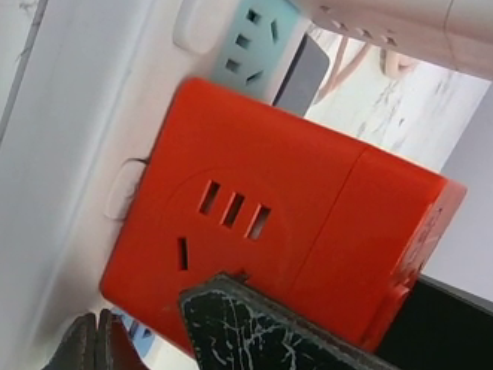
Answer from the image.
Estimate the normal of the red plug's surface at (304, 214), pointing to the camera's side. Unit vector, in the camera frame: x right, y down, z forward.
(-0.37, 0.00, -0.93)
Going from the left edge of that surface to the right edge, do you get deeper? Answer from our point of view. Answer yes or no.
no
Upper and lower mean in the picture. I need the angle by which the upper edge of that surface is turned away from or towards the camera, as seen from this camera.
towards by 2 degrees
